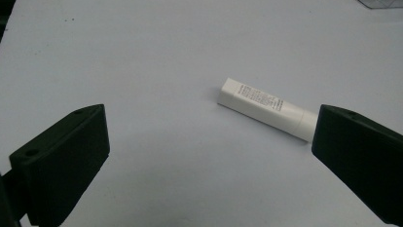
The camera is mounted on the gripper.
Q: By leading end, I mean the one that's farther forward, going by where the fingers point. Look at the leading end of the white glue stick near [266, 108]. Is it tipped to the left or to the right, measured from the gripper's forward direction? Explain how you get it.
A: Ends: left [222, 88]; right [316, 132]
Axis, right to left (right, down, forward): (-0.86, -0.45, 0.23)
Fingers: (-0.02, -0.32, 0.95)
Result: Left
